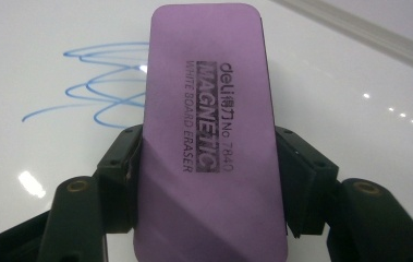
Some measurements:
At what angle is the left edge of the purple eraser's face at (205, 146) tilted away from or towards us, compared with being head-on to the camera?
2° towards us
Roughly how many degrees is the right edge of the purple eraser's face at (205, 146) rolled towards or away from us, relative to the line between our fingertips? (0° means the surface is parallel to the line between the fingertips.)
4° towards us
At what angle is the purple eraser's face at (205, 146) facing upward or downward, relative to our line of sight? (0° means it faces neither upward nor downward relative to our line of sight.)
12° upward
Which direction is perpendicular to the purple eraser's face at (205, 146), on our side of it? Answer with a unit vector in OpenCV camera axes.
x=0.04, y=-0.27, z=-0.96
